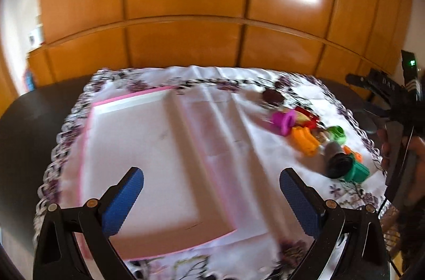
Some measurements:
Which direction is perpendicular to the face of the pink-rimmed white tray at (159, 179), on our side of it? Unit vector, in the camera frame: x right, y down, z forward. [0.08, -0.63, -0.77]
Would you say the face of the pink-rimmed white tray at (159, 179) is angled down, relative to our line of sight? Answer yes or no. No.
